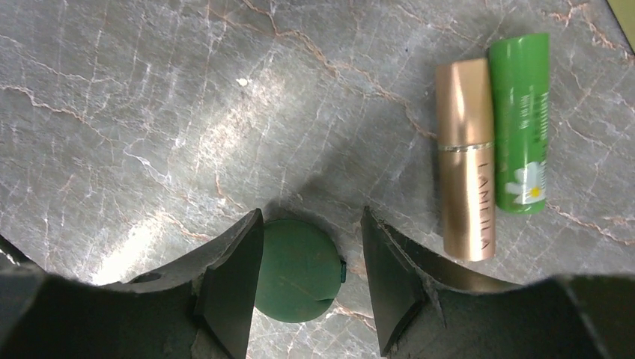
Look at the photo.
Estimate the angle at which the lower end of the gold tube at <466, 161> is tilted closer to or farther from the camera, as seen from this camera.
11° farther.
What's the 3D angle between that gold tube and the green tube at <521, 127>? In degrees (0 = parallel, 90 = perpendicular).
5°.
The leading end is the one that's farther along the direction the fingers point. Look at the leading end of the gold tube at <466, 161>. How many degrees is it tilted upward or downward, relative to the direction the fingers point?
50° up.
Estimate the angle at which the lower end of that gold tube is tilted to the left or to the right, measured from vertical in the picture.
3° right.
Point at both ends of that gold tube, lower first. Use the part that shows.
<471, 260> and <459, 61>
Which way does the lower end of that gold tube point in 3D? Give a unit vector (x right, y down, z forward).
(0.14, 0.97, 0.18)
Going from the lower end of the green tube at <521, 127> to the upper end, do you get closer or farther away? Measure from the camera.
Closer.
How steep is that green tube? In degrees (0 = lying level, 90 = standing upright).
2°.
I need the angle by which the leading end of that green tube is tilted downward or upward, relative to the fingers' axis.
55° up.
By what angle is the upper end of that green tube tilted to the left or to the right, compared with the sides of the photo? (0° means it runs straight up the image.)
1° right.
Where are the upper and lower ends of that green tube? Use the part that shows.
<524, 35> and <519, 213>
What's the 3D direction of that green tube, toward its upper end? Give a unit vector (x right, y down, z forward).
(-0.14, -0.96, -0.26)
